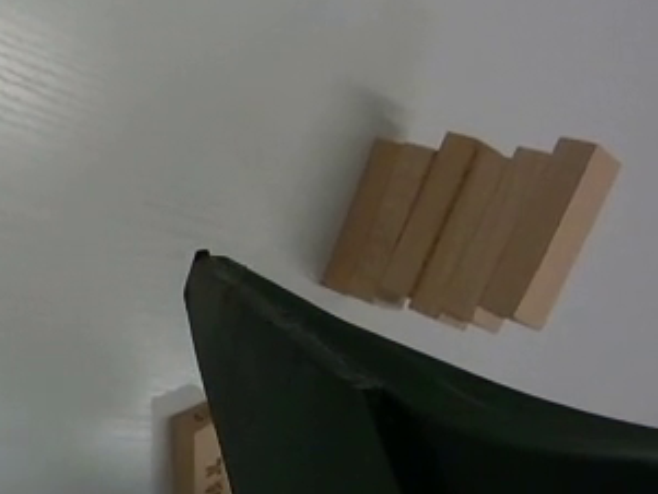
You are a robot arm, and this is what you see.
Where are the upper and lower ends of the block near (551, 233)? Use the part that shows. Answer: (596, 144) and (507, 319)
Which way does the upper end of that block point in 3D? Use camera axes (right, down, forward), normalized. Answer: x=0.43, y=-0.90, z=0.03
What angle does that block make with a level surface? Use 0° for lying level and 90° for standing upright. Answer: 2 degrees
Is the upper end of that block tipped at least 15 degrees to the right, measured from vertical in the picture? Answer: yes
